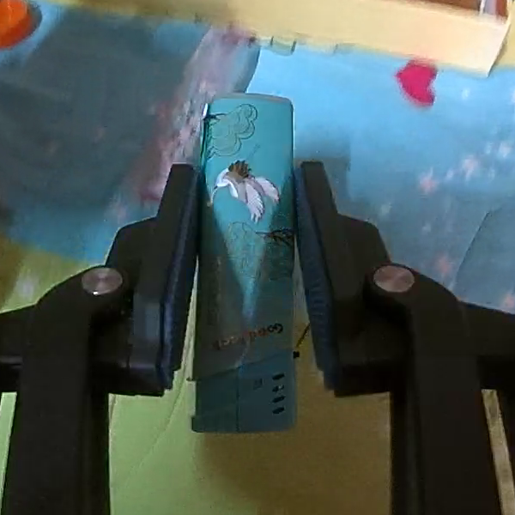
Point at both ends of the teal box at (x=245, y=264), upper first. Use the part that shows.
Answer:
(x=244, y=94) and (x=247, y=432)
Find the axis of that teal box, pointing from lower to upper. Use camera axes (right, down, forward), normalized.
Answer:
x=-0.02, y=-0.97, z=0.23
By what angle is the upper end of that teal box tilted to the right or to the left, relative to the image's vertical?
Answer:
to the left by 1°
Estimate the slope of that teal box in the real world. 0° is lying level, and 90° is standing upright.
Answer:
7°
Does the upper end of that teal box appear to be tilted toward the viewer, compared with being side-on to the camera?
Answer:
no
